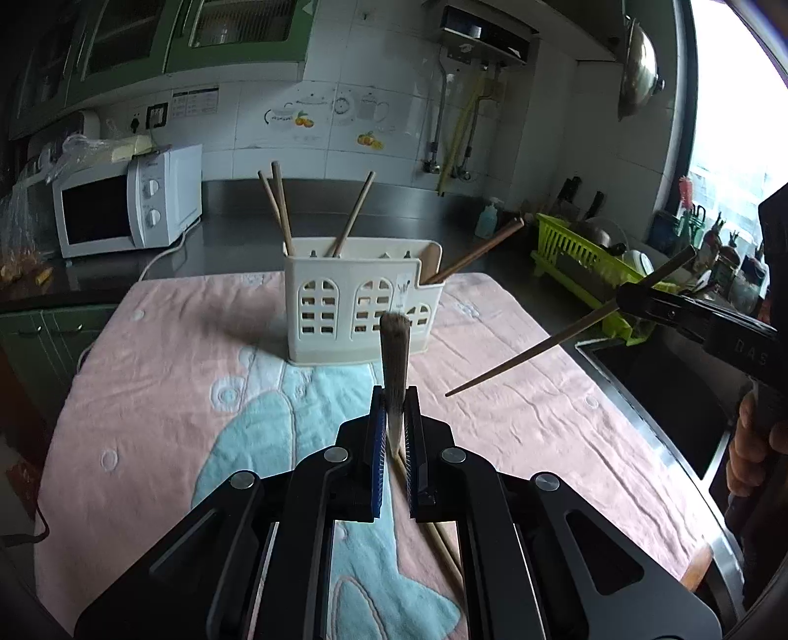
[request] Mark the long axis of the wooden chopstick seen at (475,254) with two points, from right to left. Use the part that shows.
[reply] (523,220) and (426,287)
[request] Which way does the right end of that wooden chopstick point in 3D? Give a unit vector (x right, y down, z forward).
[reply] (0.67, -0.45, -0.59)
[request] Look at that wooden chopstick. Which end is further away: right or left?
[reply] The left end
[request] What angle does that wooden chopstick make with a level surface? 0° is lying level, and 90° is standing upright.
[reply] 53°
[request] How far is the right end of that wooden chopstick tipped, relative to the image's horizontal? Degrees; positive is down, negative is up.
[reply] -34
